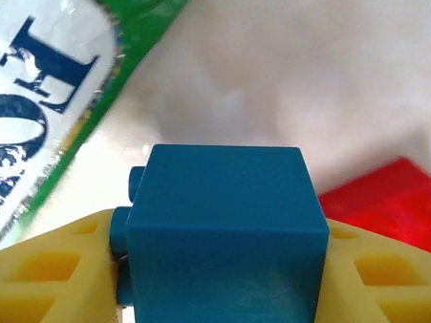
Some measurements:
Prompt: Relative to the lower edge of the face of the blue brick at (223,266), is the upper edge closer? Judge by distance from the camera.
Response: yes

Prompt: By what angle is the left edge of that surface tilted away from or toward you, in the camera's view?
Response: 0 degrees

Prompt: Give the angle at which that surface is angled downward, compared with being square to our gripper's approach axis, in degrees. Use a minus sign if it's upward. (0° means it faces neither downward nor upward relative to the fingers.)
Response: -6

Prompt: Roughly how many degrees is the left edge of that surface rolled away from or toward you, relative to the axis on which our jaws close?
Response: 1 degree away from me

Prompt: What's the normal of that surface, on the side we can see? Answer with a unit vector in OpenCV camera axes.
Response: (-0.02, 0.49, -0.87)

